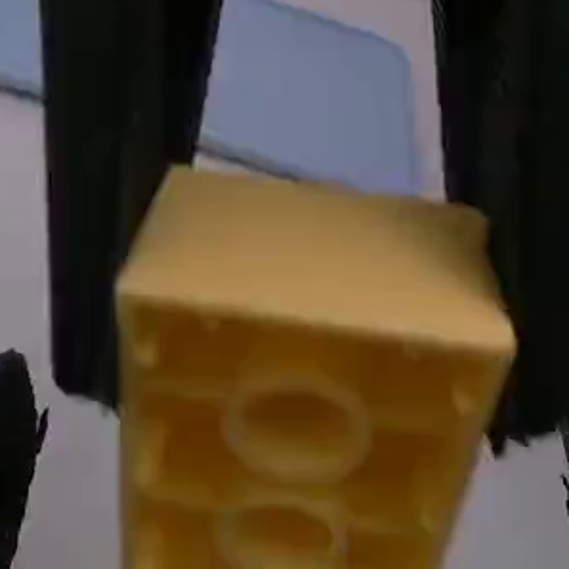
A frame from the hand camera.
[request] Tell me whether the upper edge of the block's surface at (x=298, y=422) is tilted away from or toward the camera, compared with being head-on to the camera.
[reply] toward the camera
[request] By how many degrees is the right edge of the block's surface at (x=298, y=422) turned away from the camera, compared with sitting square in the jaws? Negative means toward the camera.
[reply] -3
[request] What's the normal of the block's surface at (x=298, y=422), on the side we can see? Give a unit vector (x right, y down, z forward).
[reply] x=-0.06, y=0.61, z=-0.79
